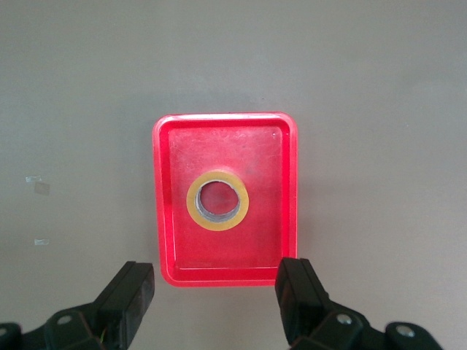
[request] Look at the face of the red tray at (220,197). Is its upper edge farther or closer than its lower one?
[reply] closer
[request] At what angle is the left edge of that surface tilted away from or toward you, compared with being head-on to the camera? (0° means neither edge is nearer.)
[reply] 4 degrees away
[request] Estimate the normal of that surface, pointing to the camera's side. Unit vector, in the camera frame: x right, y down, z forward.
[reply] (-0.02, 0.12, -0.99)
